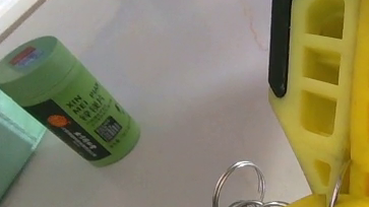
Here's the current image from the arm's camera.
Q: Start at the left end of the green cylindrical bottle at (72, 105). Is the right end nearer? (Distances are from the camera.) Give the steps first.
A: Ends: right (124, 156); left (15, 49)
Axis, left to right (right, down, forward): [0.49, 0.67, 0.56]
Result: no
